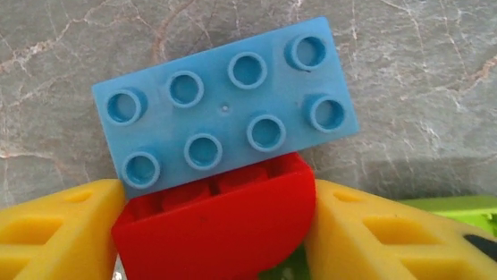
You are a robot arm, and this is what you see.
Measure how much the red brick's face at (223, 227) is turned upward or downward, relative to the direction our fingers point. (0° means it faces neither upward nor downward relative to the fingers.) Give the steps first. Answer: Normal (right, down, forward): x=0.13, y=0.16, z=-0.98
Fingers: x=-0.08, y=-0.61, z=0.79
Result: Up by 28 degrees.
